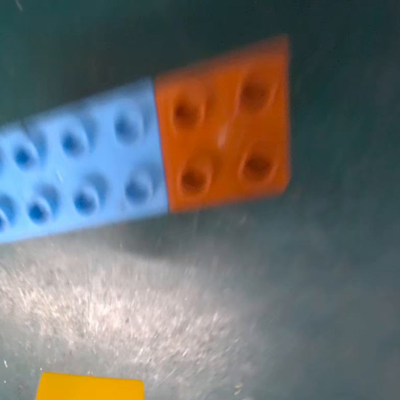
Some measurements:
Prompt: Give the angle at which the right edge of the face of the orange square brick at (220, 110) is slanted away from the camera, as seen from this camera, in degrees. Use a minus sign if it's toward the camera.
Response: 7

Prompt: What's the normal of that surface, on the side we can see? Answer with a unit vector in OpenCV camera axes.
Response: (0.08, 0.12, -0.99)

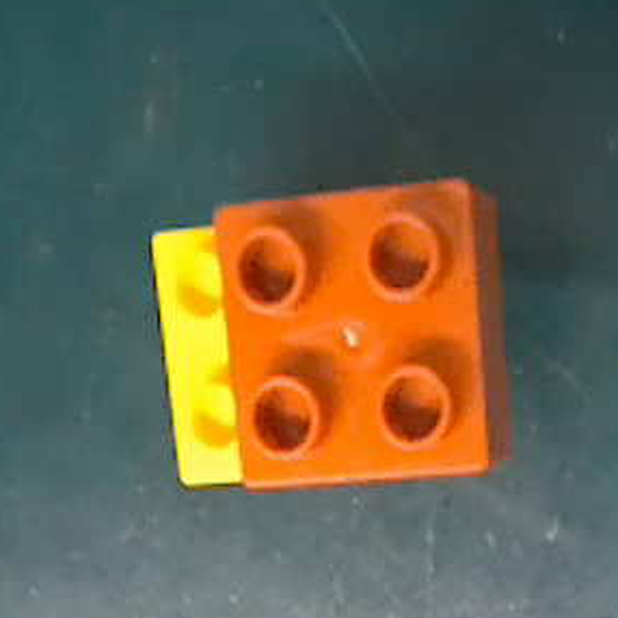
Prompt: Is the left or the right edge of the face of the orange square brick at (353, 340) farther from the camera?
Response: left

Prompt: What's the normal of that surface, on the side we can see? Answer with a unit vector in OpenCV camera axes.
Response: (-0.24, -0.05, -0.97)

